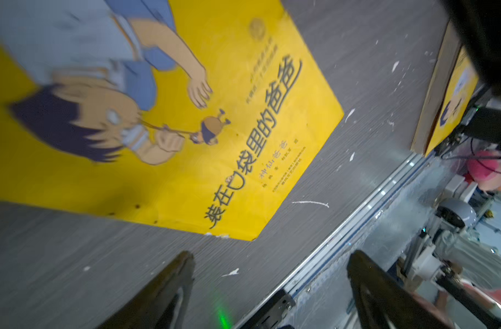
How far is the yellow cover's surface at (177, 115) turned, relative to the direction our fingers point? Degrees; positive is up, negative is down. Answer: -5
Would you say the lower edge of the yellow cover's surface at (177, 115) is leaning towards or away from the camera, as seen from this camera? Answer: Away from the camera.
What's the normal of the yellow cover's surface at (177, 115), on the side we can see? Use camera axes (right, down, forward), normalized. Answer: (0.42, 0.48, -0.77)
